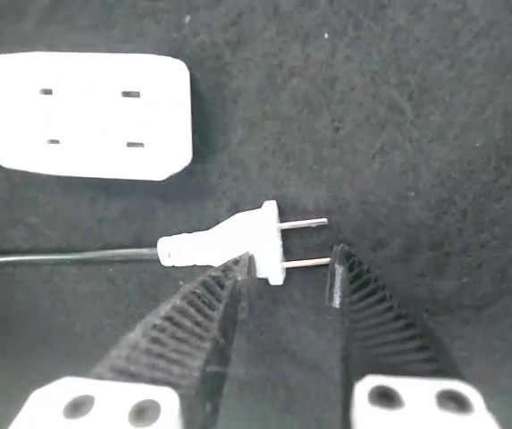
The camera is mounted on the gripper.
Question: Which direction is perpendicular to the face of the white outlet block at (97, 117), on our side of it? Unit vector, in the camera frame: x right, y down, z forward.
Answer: [-0.07, 0.31, -0.95]

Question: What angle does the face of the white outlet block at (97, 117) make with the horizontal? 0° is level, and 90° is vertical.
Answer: 4°.

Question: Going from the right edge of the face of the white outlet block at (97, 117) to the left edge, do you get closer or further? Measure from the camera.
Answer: Further.

